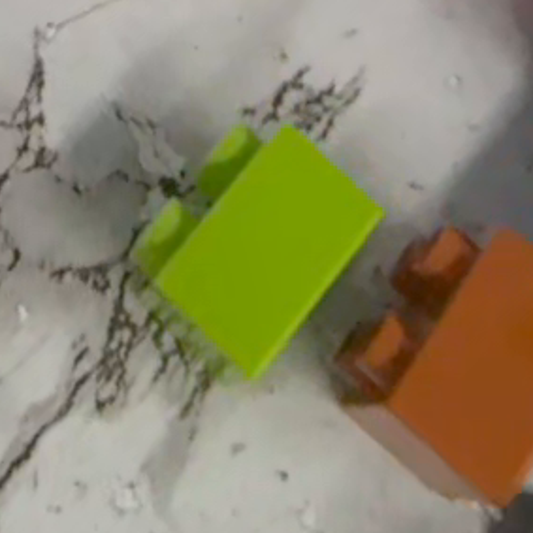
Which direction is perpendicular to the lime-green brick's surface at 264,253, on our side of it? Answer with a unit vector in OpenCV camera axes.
[0.19, -0.07, -0.98]
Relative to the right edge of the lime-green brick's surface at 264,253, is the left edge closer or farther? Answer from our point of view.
Closer.
